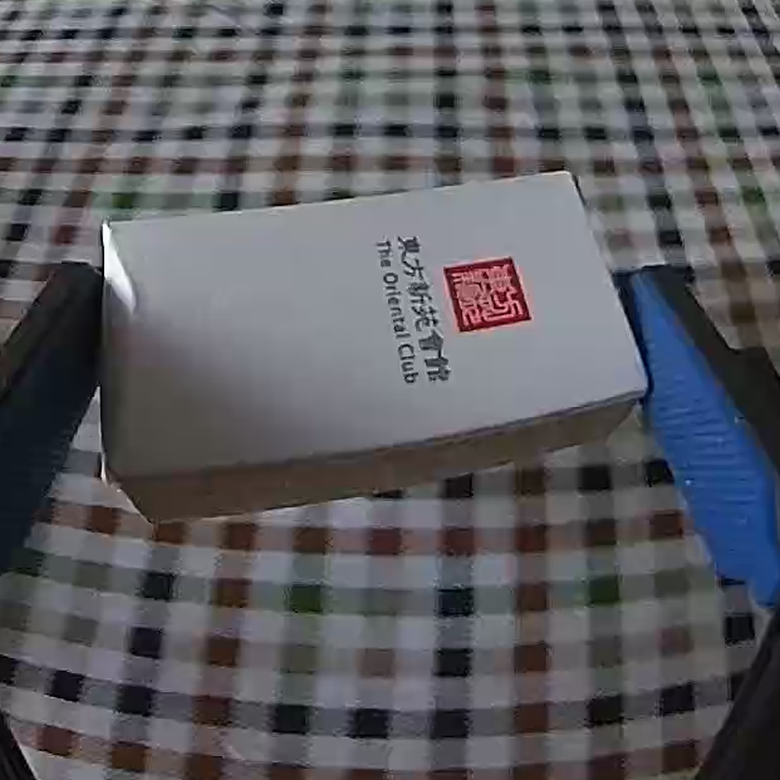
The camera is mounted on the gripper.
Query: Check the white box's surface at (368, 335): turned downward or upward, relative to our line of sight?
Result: Up
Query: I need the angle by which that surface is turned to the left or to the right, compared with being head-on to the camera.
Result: Right by 2 deg
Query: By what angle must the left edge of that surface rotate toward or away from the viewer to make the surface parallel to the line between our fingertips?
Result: Turn it away from the viewer by 1 deg
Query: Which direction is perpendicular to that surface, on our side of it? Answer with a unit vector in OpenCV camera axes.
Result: (0.06, -0.28, -0.96)
